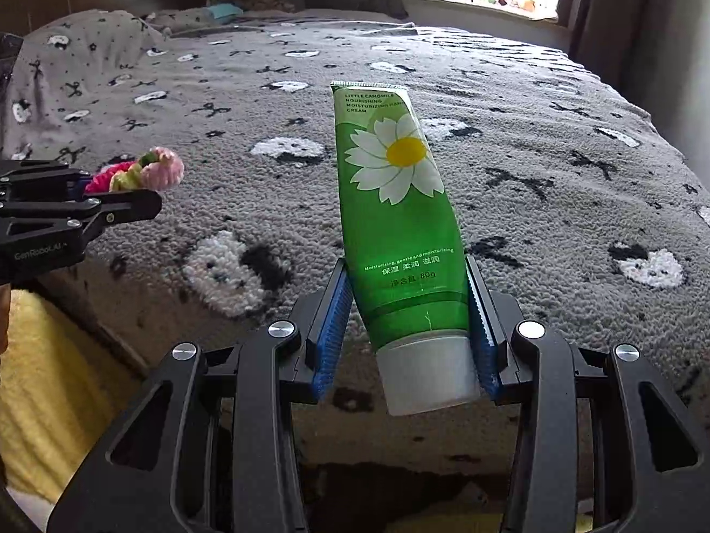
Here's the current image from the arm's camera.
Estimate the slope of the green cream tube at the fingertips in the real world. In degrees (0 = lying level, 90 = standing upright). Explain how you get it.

Ends: upper [364, 75]; lower [439, 410]
Axis, lower to upper (right, down, forward): (-0.11, -0.86, 0.49)
Up: (-0.02, -0.65, -0.76)
Result: 11 degrees.

